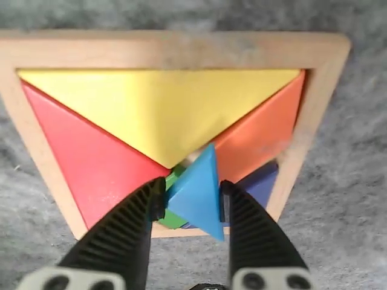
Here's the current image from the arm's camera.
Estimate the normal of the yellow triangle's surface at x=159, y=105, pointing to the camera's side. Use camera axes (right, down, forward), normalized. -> x=0.05, y=0.65, z=-0.76
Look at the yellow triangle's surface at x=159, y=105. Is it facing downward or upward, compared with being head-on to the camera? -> downward
